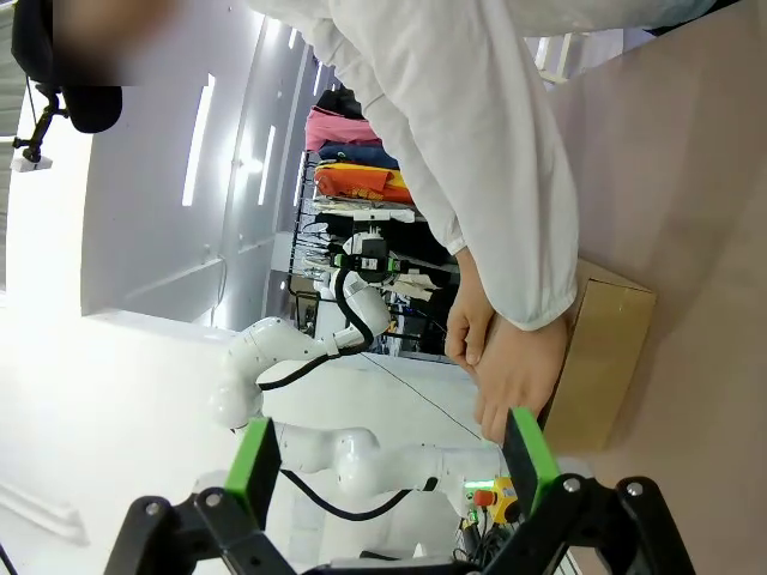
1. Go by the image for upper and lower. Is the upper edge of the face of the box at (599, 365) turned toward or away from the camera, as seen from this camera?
toward
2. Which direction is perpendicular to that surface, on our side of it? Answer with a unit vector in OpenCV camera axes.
[0.03, 0.24, -0.97]
